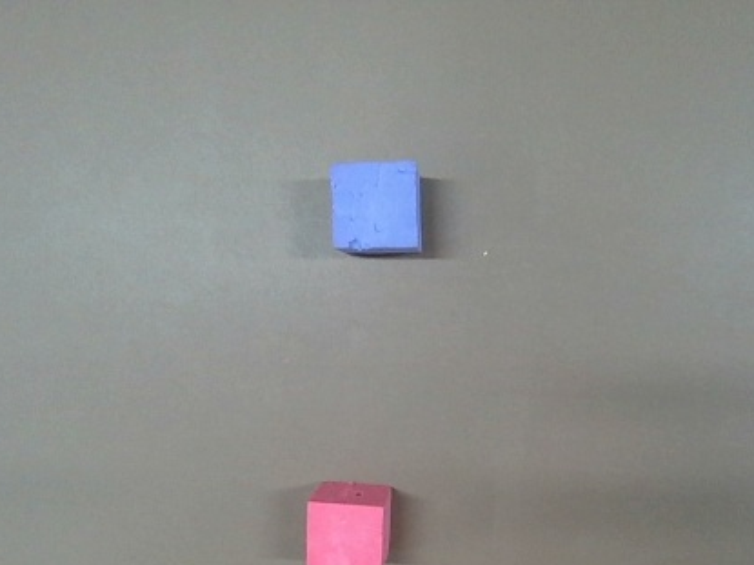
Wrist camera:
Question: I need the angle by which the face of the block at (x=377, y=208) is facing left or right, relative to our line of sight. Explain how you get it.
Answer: Normal (right, down, forward): [-0.11, 0.01, -0.99]
Result: left by 7 degrees

